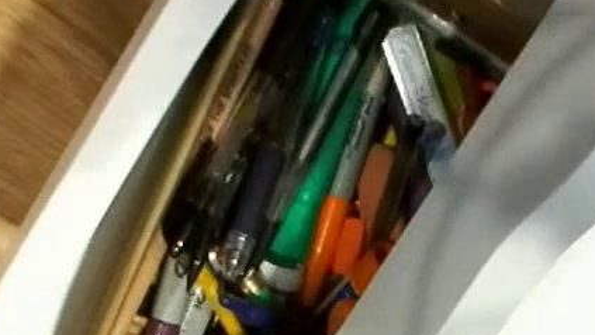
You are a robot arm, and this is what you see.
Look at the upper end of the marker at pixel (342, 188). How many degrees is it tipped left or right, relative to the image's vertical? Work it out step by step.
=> Ends: upper (383, 64); lower (304, 305)
Result: right by 18°
